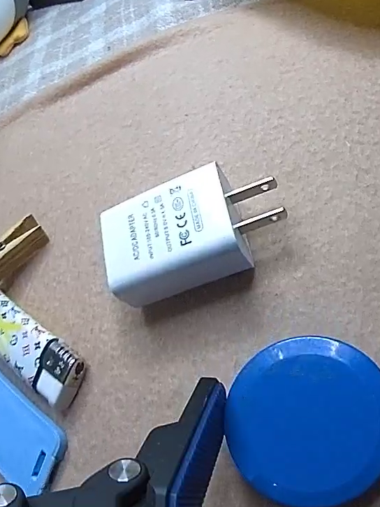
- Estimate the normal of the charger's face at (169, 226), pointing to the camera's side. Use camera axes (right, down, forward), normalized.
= [-0.39, -0.33, -0.86]
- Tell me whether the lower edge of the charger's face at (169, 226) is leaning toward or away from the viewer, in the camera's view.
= Toward the viewer.
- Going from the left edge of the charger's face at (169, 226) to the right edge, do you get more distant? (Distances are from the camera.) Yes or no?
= No.
